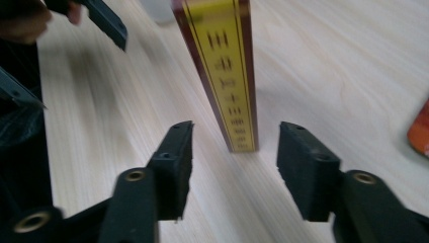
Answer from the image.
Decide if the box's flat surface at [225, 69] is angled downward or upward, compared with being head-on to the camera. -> down
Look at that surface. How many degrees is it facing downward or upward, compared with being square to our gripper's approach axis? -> 39 deg down
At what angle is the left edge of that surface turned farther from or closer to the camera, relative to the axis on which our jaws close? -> 0 deg
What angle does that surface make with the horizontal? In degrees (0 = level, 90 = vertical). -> 86 deg
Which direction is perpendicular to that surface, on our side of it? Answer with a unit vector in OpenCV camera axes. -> [0.00, 0.84, -0.55]
